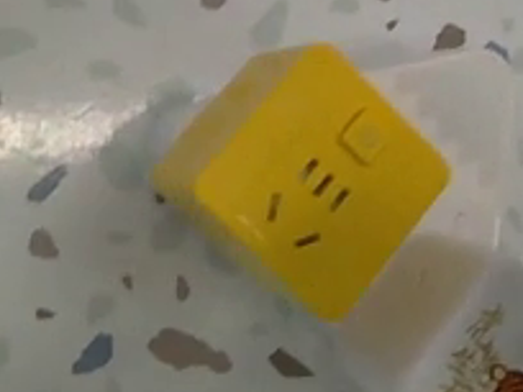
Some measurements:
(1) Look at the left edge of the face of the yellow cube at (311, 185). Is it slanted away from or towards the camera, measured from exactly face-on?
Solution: towards the camera
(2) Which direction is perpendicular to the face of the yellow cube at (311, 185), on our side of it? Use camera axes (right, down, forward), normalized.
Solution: [0.30, 0.07, -0.95]
